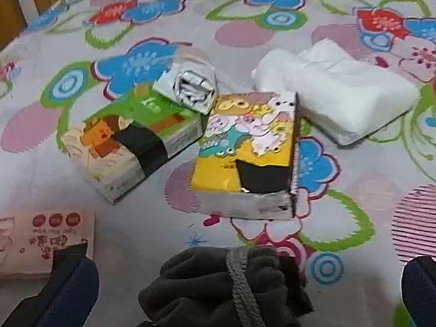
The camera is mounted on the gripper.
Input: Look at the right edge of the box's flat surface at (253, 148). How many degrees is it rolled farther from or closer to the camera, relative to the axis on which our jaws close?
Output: Closer to the camera by 2 deg.
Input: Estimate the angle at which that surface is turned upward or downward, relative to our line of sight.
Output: Upward by 42 deg.
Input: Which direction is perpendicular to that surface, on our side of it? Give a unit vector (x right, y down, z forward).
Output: (-0.09, -0.63, -0.77)
